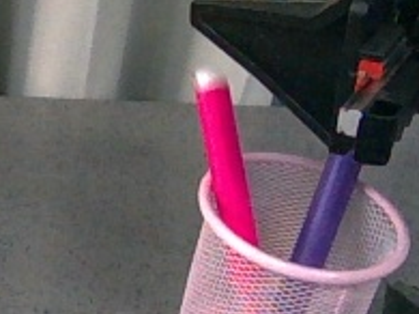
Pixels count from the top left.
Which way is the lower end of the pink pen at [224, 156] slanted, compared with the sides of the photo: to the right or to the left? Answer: To the right
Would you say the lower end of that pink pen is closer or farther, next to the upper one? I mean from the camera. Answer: Farther
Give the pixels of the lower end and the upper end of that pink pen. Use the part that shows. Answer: [242, 246] and [207, 68]
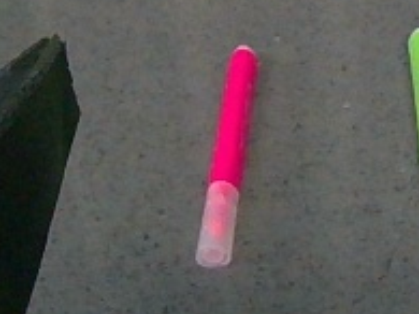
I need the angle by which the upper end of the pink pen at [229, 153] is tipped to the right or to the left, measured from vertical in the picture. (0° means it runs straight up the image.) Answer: 9 deg to the right
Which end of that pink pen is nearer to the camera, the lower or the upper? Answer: The lower end
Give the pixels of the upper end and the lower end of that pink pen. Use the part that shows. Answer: [245, 46] and [212, 268]
